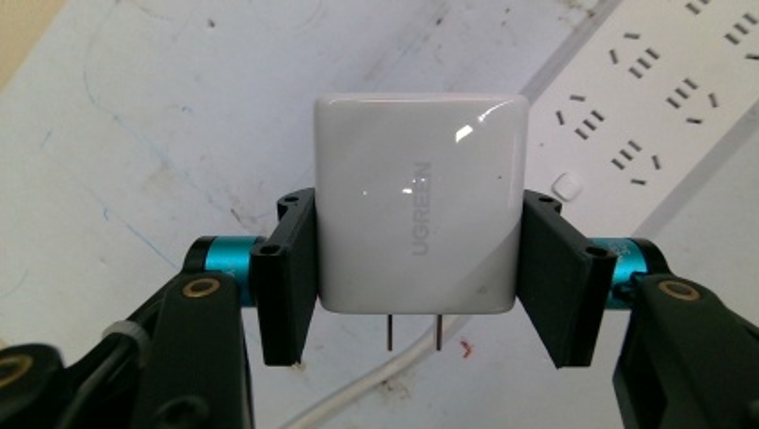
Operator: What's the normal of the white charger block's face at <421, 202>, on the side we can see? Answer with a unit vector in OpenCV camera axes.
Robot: [-0.03, 0.18, -0.98]
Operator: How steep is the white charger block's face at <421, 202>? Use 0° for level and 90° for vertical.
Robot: 9°
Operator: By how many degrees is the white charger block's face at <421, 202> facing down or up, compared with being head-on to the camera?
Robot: 9° down
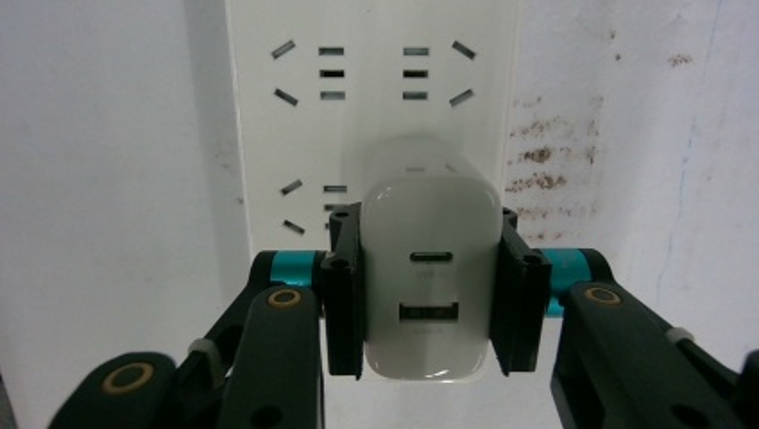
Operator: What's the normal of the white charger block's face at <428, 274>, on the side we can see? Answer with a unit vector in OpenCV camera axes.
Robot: [0.02, 0.28, -0.96]
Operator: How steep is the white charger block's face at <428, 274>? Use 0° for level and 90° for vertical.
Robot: 1°
